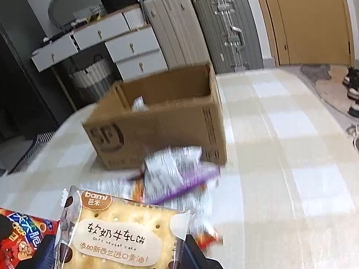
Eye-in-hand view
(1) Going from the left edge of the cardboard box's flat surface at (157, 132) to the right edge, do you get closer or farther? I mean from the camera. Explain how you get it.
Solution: Normal (right, down, forward): (-0.15, 0.57, -0.81)
Result: closer
